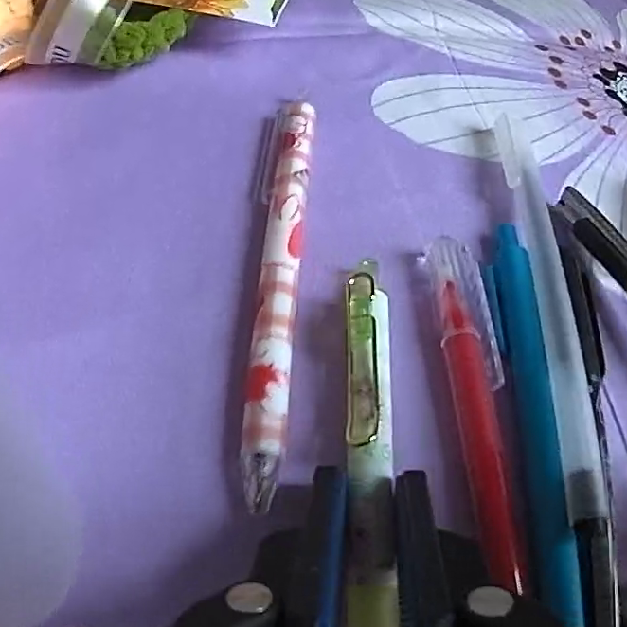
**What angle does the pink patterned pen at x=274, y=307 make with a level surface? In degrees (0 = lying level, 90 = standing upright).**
1°.

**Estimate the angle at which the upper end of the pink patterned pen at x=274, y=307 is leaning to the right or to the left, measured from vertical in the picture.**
Right by 6°.

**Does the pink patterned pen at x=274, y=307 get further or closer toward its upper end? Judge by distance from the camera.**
Further.

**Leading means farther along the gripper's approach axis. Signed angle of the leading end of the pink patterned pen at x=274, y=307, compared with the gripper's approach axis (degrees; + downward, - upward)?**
-46

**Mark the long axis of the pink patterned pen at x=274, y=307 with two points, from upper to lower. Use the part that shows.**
x=300, y=102 and x=258, y=513

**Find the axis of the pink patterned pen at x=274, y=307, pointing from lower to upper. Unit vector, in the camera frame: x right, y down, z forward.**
(0.05, -0.85, 0.52)

